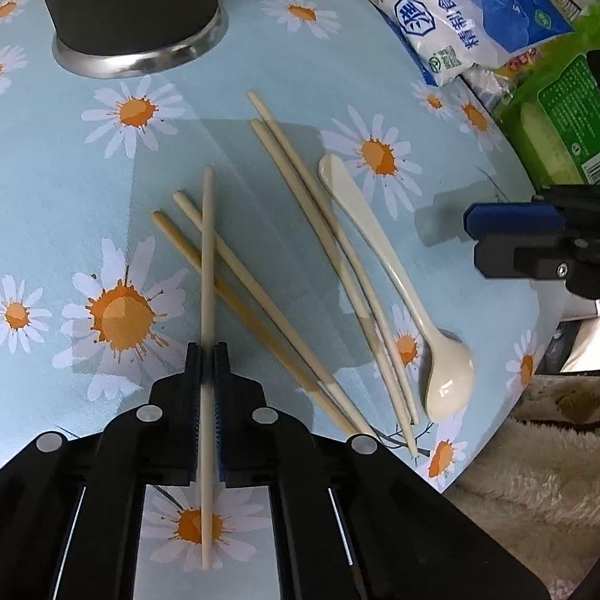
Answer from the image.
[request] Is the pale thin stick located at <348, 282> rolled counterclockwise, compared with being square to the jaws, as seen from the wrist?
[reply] yes
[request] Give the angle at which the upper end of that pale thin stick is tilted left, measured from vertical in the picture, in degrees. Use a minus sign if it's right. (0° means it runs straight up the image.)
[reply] 25
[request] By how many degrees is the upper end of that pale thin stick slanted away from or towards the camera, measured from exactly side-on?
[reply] 7 degrees towards
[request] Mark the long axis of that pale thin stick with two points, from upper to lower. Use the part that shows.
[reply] <254, 119> and <414, 456>
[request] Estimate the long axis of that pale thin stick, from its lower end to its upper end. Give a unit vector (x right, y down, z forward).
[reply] [-0.44, -0.89, -0.06]
